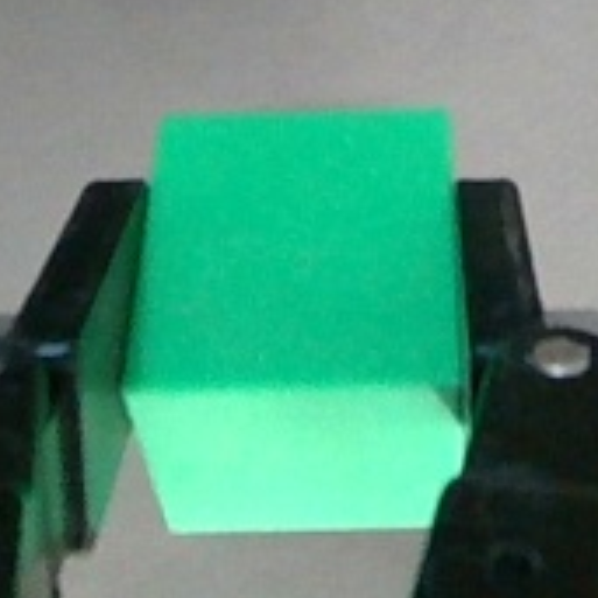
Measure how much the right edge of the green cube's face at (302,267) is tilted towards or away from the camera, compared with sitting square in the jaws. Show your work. Normal (right, down, forward): (-0.10, -0.56, -0.82)
Line between the fingertips: (1.00, -0.01, -0.07)
Result: 2° towards the camera
